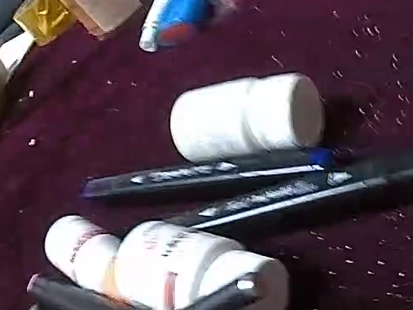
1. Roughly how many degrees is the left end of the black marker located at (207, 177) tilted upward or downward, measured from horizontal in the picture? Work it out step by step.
Ends: left (82, 195); right (334, 161)
Result: 8 degrees downward
